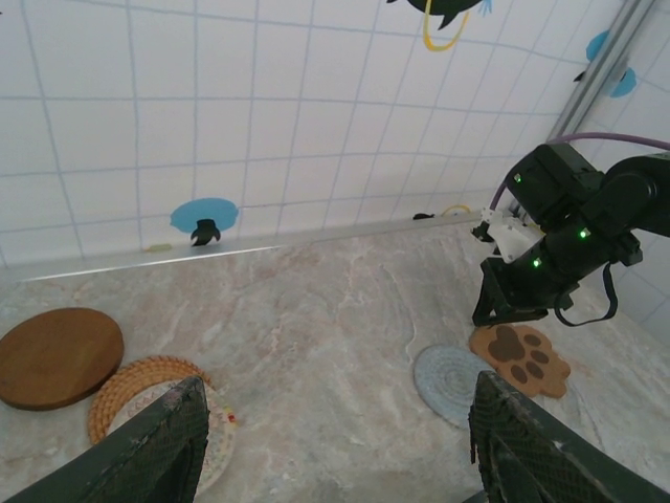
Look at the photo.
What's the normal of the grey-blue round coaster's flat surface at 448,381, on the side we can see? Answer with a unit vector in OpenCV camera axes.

[0.19, -0.77, -0.61]

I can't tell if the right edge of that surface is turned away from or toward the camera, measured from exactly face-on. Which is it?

Away.

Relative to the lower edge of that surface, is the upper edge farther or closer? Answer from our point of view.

Farther.

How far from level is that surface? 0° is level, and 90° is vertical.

1°.

